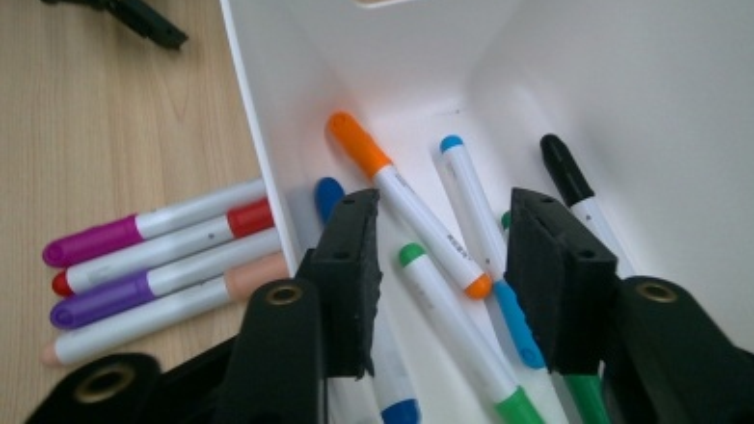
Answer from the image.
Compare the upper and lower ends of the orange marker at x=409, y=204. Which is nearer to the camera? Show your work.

Ends: lower x=485, y=295; upper x=334, y=114
Axis, upper to lower (right, down, forward): [0.62, 0.77, -0.17]
Result: Lower

